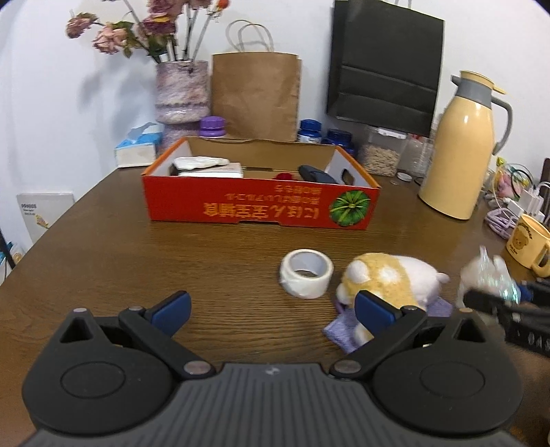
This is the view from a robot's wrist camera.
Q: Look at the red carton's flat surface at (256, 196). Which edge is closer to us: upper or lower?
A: Upper
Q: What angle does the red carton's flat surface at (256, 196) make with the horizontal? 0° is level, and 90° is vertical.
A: 88 degrees
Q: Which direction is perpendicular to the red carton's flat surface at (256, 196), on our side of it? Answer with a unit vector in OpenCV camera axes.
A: [0.05, 0.56, -0.82]
